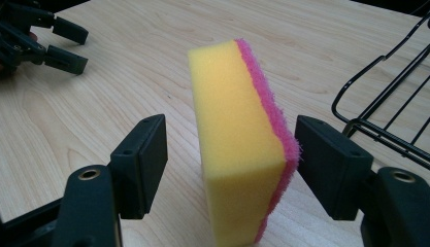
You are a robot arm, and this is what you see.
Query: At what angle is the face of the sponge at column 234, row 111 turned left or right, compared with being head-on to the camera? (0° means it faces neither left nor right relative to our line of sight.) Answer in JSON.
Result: {"direction": "left", "degrees": 3}
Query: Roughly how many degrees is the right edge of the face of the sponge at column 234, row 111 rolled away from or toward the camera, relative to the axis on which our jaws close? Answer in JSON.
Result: {"direction": "toward", "degrees": 7}
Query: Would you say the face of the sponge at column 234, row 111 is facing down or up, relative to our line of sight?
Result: Up
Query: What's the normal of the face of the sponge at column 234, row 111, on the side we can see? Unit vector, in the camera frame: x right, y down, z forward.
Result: [-0.11, -0.62, -0.78]
